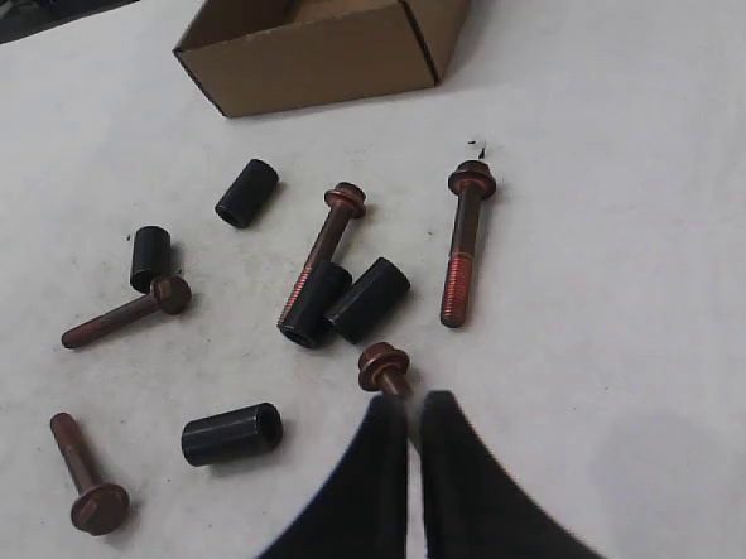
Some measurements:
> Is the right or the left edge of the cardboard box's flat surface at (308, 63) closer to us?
Right
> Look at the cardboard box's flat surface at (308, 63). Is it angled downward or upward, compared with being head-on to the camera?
Down
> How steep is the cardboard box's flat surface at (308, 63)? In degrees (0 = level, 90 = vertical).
88°
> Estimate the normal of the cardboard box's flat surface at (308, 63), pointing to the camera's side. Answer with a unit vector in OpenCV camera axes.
[-0.24, 0.84, -0.48]
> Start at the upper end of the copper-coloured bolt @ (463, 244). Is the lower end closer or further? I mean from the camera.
Closer
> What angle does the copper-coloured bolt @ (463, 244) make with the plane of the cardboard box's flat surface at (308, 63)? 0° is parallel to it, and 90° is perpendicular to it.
87°
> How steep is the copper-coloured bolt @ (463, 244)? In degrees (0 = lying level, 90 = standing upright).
1°
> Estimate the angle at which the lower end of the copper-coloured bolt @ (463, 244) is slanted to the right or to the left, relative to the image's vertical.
Left by 8°
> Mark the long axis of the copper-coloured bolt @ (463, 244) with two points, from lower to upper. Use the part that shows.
(451, 327) and (475, 160)
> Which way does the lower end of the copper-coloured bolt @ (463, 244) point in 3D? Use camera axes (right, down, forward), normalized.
[-0.19, 0.83, -0.52]
